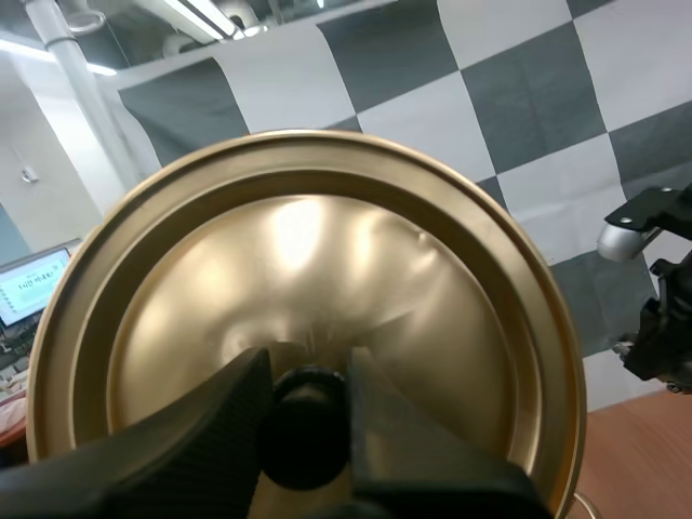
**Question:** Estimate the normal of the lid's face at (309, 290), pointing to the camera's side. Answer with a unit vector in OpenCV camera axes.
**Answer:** (-0.03, -0.06, -1.00)

